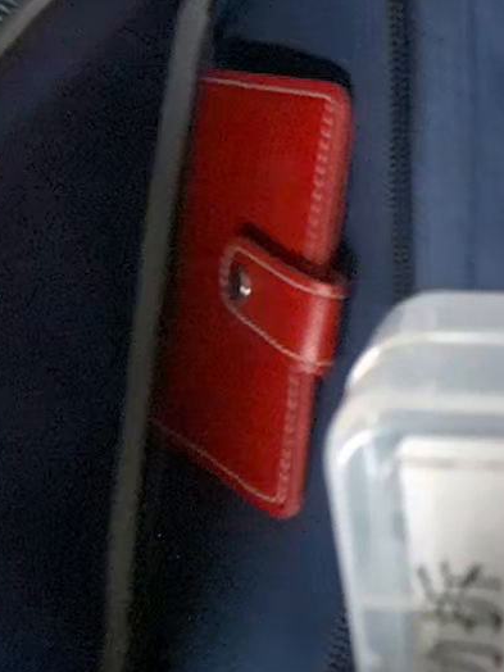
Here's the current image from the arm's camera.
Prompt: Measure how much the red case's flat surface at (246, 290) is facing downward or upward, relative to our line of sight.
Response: down by 3°

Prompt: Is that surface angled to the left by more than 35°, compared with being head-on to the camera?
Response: yes

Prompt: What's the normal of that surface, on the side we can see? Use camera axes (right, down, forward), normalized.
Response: (-0.84, 0.06, -0.53)

